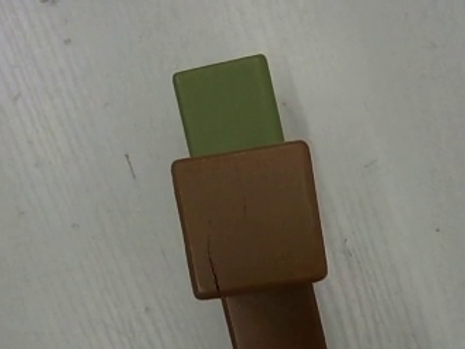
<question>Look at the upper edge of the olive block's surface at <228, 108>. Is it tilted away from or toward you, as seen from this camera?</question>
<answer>Away from me</answer>
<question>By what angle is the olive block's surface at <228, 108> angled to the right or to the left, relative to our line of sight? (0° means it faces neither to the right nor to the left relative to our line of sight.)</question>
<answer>8 degrees to the left</answer>
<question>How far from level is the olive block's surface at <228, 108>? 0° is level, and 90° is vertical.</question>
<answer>1 degree</answer>
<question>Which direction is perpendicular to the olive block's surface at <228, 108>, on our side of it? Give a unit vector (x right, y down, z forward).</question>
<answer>x=-0.13, y=-0.18, z=-0.98</answer>
